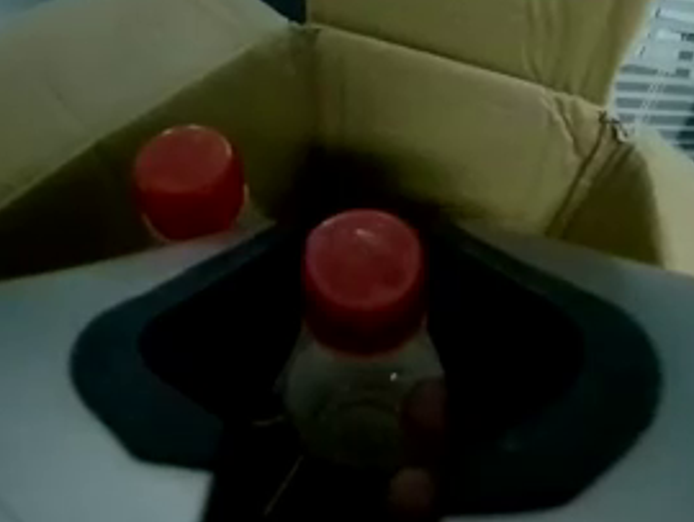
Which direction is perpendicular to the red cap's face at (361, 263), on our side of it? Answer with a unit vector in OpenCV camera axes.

[0.02, -0.34, -0.94]

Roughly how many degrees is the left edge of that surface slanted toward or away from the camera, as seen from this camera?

3° toward

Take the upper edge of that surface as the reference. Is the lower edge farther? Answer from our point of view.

no

